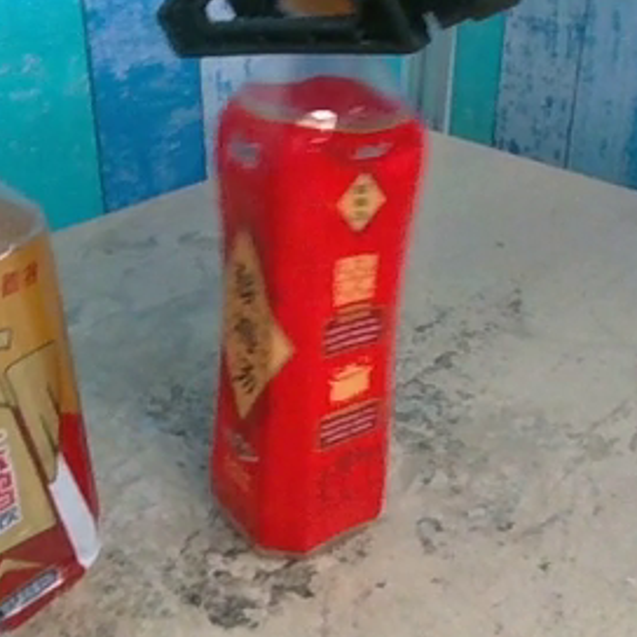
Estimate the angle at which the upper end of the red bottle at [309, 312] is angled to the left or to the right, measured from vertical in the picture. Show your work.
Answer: Ends: upper [316, 73]; lower [303, 554]
Result: 2 deg to the right
